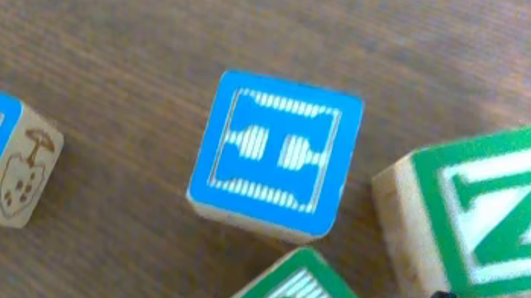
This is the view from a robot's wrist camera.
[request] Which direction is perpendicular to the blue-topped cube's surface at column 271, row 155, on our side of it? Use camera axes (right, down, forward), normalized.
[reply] (0.04, -0.22, -0.98)
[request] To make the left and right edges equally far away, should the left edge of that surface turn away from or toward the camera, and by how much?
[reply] turn it away from the camera by 3°
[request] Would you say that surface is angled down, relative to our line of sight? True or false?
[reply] false
